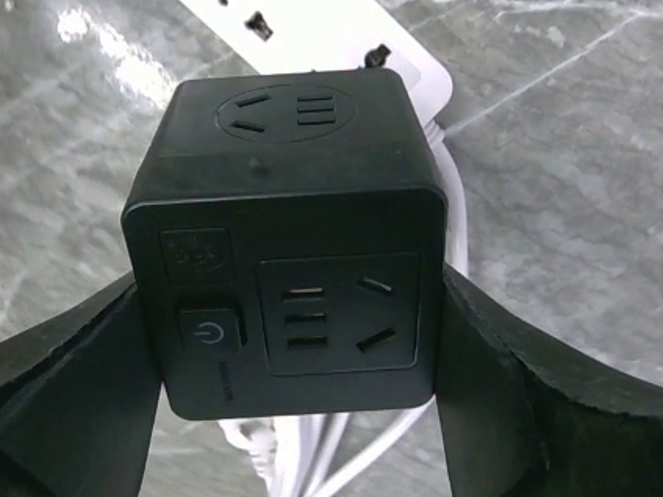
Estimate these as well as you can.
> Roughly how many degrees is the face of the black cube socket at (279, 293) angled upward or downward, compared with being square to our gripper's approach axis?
21° upward.
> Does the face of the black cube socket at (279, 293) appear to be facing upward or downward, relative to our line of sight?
Downward.
